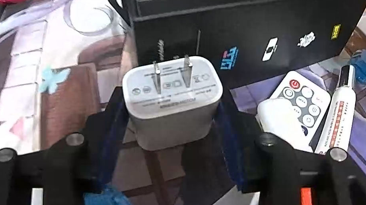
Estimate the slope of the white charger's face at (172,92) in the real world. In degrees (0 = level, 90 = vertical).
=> 5 degrees
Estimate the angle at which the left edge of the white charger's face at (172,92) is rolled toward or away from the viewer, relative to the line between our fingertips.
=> Toward by 2 degrees
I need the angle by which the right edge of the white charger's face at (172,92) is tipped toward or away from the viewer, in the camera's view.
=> Away by 4 degrees
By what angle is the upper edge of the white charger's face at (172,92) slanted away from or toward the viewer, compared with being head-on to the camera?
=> Away by 29 degrees
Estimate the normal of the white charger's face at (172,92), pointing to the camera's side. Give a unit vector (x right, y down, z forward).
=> x=0.09, y=-0.44, z=-0.89
